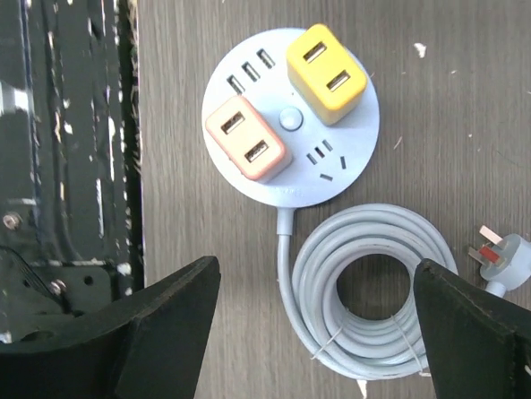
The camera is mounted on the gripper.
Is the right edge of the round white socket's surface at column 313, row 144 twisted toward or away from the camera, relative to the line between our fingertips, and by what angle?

0 deg

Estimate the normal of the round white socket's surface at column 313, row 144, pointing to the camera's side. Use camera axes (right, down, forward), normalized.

(-0.13, 0.02, -0.99)

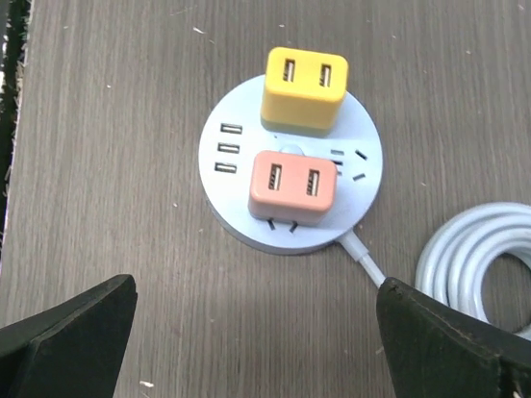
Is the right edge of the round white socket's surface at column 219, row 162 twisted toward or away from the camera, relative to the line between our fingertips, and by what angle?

2 deg away

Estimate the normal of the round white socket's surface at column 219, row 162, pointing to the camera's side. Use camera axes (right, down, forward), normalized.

(0.05, -0.24, -0.97)

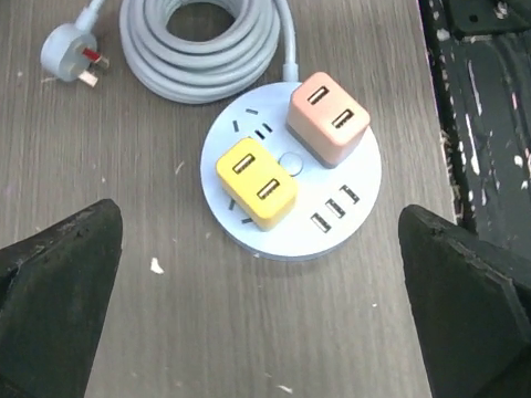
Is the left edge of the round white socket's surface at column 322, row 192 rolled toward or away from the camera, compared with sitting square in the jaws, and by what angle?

0 deg

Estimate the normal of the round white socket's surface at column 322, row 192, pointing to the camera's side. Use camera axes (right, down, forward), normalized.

(0.00, -0.20, -0.98)

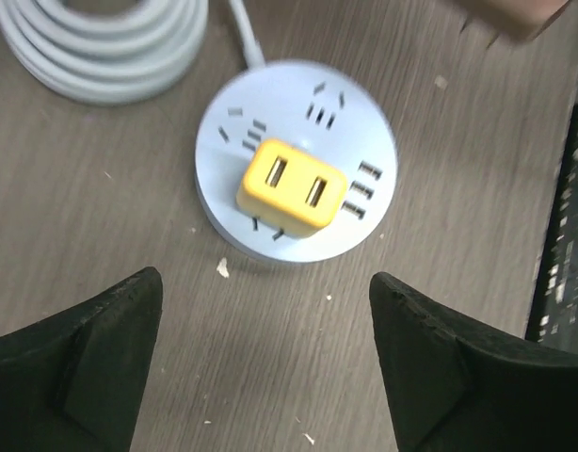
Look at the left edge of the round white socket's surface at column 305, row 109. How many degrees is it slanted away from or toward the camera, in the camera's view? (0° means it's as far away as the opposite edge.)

15 deg toward

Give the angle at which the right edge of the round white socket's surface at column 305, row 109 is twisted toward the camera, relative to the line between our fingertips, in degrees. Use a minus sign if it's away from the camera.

-9

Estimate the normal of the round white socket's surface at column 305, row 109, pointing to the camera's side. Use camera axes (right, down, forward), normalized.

(0.20, -0.14, -0.97)

